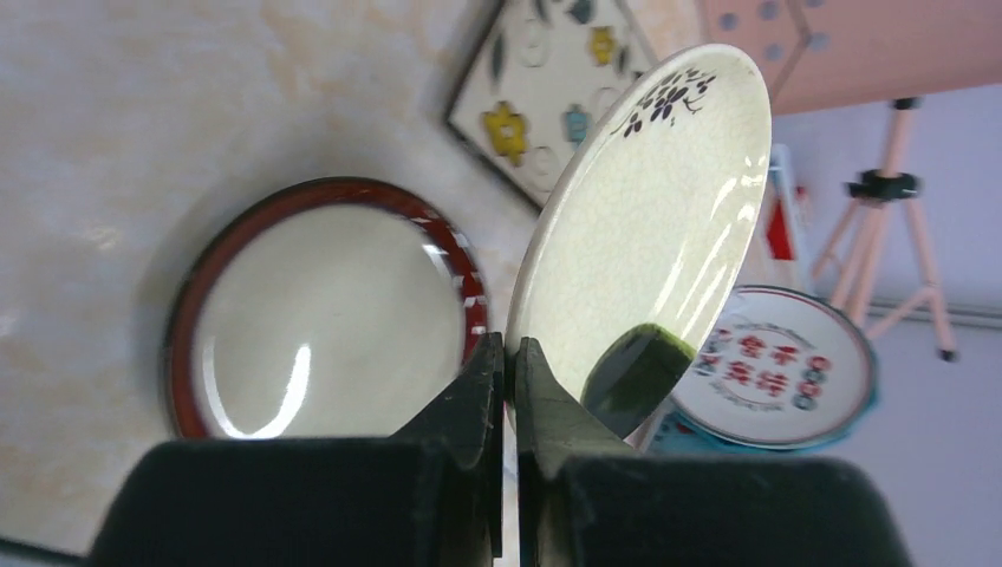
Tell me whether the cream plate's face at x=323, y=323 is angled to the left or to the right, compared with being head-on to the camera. right
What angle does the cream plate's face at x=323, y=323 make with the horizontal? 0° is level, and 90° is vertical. 1°
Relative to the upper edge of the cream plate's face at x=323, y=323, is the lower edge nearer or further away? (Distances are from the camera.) further away
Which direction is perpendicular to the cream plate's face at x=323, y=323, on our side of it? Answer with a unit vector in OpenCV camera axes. [0.67, 0.11, -0.73]
